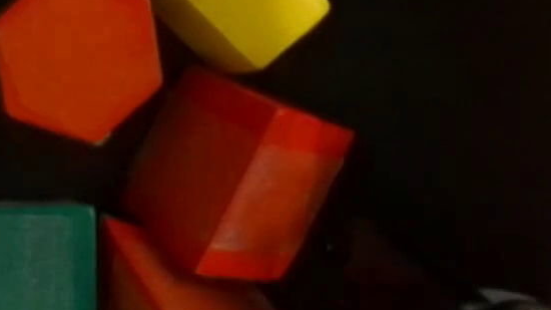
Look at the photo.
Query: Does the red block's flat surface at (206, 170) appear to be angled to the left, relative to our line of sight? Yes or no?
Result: yes
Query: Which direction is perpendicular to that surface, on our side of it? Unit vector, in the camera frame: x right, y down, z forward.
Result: x=-0.69, y=-0.28, z=-0.67
